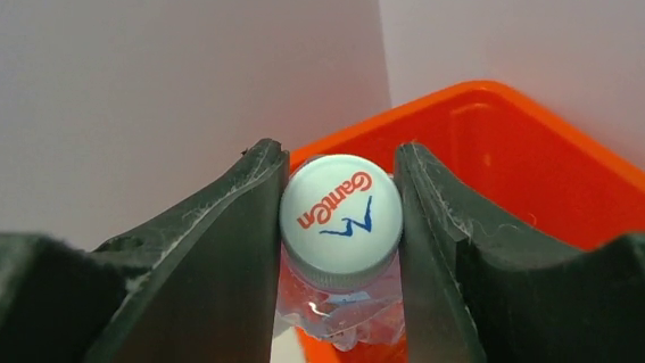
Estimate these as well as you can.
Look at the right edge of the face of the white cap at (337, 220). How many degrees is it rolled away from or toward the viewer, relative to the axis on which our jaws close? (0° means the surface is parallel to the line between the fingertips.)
toward the viewer by 7 deg
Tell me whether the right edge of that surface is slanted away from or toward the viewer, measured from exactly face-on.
toward the viewer
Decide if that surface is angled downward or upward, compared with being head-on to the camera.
upward
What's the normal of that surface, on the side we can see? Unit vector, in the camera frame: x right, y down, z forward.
[-0.17, -0.29, -0.94]
